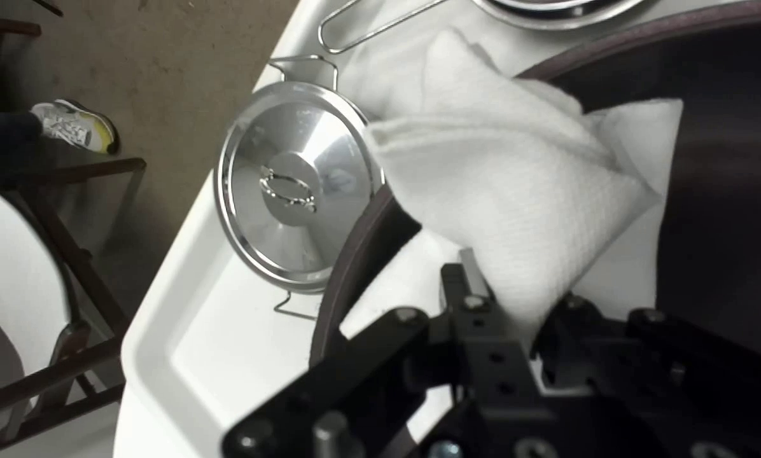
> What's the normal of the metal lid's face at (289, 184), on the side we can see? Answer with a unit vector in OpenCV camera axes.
[-0.48, 0.13, -0.87]
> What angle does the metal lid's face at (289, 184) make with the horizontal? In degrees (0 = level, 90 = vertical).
2°
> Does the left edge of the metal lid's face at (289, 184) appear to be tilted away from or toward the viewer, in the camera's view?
away
